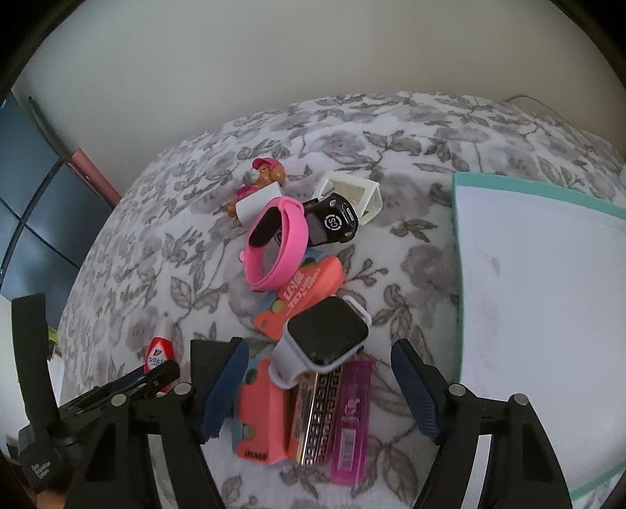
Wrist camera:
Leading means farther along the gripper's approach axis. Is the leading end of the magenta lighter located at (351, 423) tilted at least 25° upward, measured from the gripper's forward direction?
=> Yes.
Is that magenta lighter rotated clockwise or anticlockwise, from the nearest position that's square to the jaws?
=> Clockwise.
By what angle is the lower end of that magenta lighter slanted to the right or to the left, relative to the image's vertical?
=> 7° left.
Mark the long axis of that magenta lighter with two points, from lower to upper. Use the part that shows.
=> (342, 485) and (358, 359)
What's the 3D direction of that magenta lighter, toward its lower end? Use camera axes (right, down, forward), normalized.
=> [-0.13, 0.83, -0.54]
